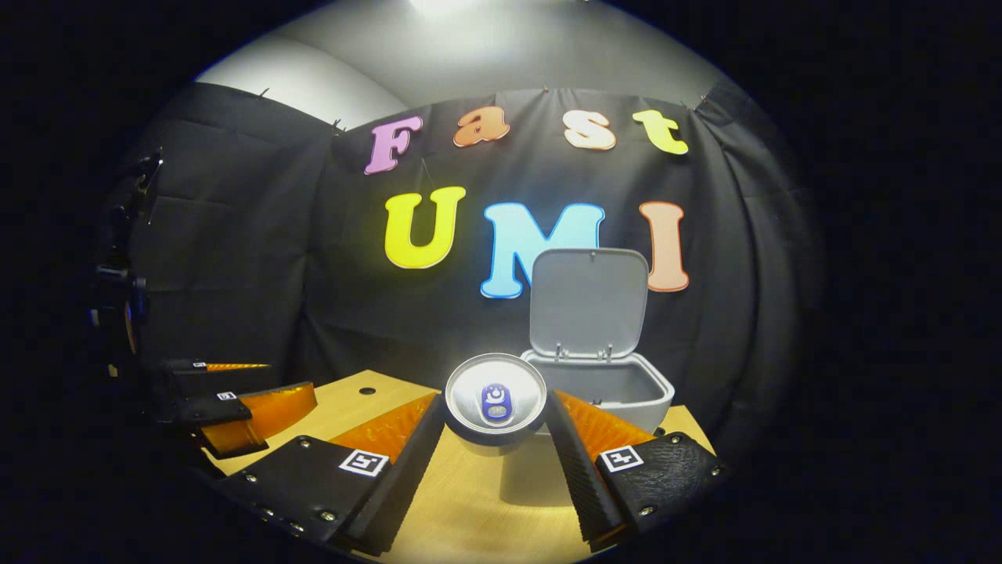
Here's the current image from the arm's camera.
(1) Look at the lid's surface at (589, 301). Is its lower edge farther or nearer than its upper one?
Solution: farther
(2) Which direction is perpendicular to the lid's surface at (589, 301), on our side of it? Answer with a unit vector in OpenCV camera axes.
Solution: (-0.14, 0.14, -0.98)
